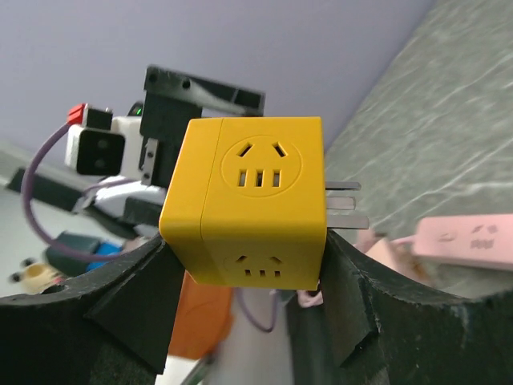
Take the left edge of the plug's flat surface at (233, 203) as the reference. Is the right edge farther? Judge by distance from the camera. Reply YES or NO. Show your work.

Normal (right, down, forward): [-0.07, -0.56, -0.82]
Result: NO

